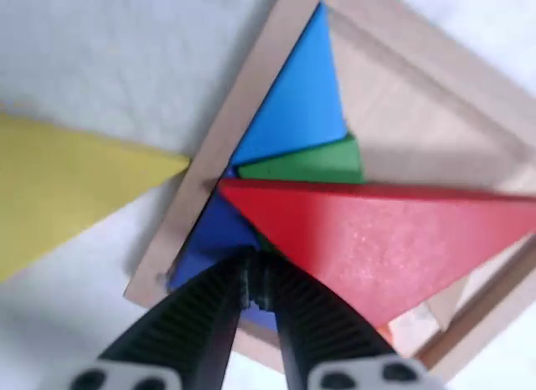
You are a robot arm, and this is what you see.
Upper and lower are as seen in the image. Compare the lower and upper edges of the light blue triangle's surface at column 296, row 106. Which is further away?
the lower edge

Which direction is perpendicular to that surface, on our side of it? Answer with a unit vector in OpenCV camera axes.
[-0.06, 0.36, -0.93]

